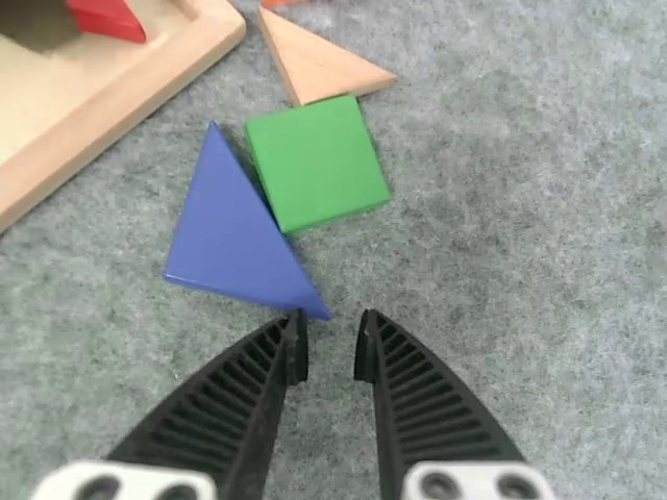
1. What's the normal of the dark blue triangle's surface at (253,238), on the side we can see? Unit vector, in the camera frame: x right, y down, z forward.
(0.19, -0.12, -0.97)
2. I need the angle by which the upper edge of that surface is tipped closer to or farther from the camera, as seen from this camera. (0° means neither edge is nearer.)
8 degrees farther
